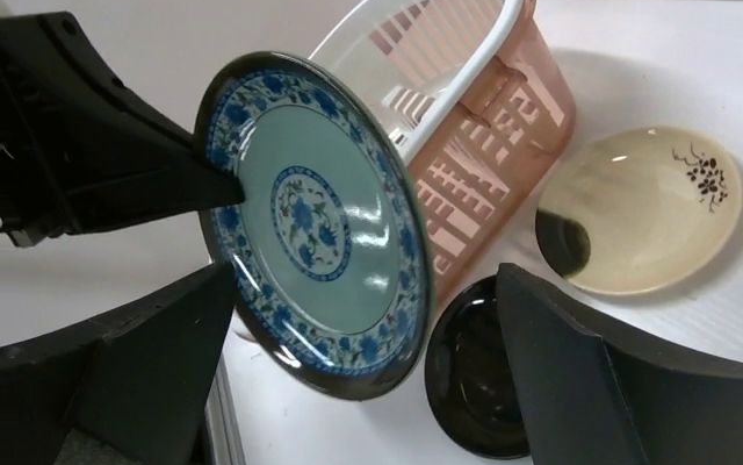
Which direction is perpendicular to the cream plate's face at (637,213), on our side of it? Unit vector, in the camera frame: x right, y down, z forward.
(-0.68, -0.44, -0.58)
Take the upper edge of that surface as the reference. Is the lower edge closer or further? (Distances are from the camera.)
Closer.
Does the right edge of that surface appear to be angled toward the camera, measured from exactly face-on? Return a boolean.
True
